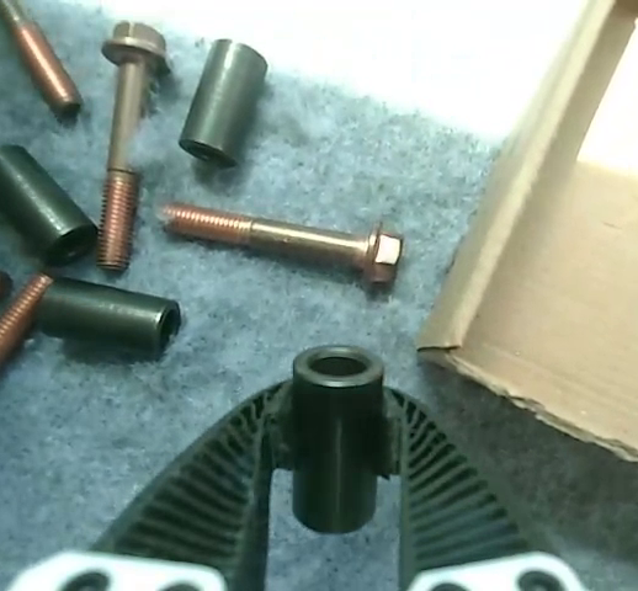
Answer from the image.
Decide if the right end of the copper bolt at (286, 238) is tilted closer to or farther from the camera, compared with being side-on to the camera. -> Closer.
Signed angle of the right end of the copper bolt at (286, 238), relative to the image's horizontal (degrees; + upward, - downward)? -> -11
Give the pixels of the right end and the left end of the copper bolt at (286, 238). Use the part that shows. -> (400, 261) and (162, 214)
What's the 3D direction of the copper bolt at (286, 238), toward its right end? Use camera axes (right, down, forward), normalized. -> x=0.97, y=0.20, z=-0.17
